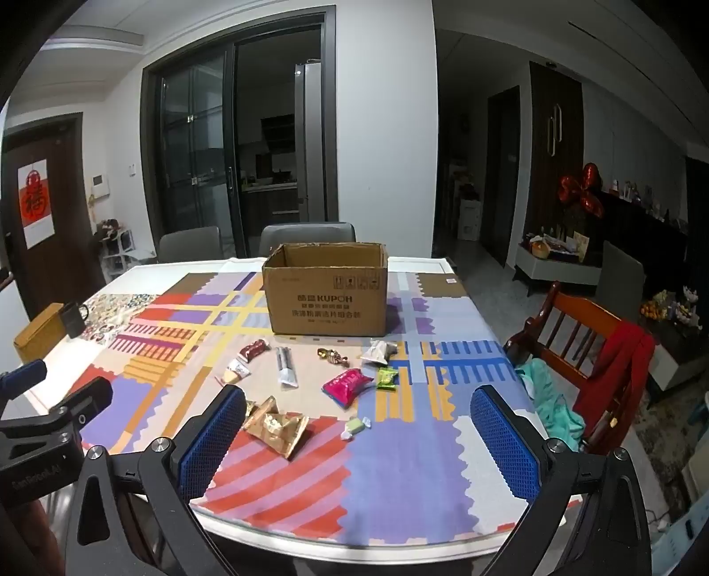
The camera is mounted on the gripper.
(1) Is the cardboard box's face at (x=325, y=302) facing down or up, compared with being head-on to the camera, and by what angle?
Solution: Down by 31 degrees
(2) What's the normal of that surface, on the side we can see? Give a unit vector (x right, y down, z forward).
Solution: [-0.06, 0.46, -0.89]
